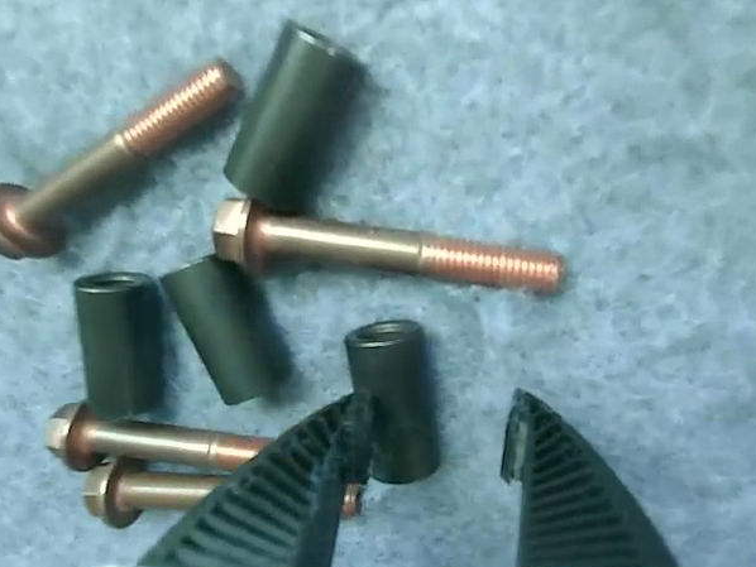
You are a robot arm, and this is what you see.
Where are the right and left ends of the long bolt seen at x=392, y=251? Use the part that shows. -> x=565, y=275 and x=213, y=227
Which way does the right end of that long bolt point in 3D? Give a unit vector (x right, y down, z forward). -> x=0.97, y=0.14, z=-0.17
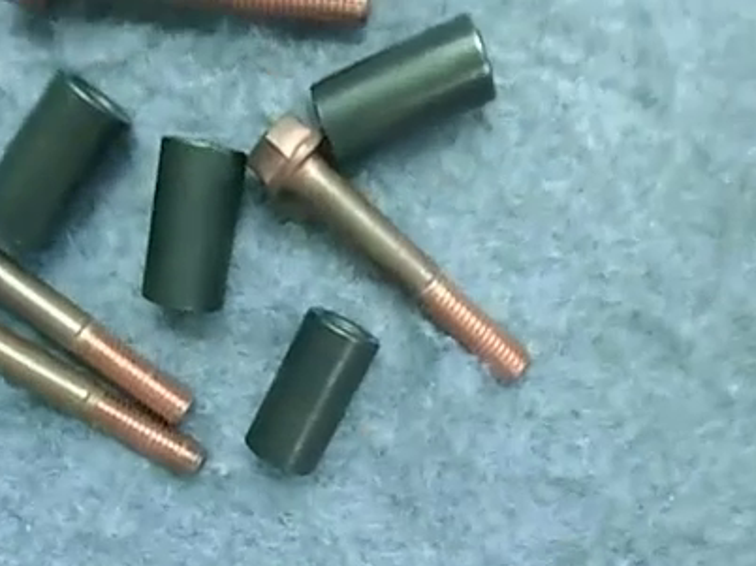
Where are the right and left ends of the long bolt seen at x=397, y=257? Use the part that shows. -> x=522, y=373 and x=265, y=135
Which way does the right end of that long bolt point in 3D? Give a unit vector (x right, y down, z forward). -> x=0.74, y=0.66, z=0.14
